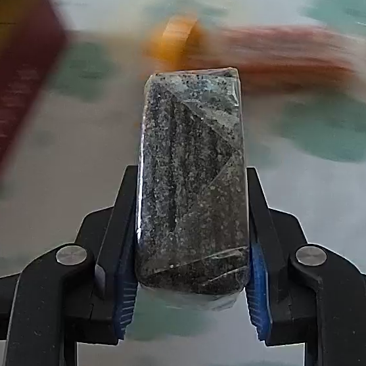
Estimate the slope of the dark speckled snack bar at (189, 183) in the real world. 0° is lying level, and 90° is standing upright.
6 degrees
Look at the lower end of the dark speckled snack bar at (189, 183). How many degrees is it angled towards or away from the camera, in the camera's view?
21 degrees towards
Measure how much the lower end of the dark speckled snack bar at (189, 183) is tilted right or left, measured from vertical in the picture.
0 degrees
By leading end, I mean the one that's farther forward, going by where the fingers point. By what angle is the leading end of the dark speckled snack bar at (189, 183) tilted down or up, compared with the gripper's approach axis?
40 degrees up
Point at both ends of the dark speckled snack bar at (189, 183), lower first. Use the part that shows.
(189, 297) and (188, 68)
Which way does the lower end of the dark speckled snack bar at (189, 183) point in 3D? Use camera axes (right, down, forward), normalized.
[0.00, 0.94, -0.34]
